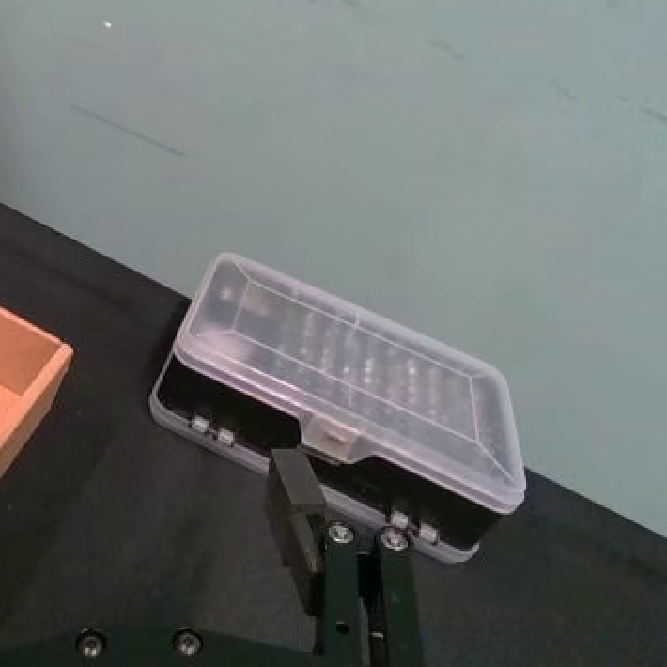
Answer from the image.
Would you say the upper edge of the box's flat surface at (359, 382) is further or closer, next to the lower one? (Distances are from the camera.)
further
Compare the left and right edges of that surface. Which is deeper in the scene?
right
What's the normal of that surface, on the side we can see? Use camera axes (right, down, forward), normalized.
(0.44, -0.70, -0.56)
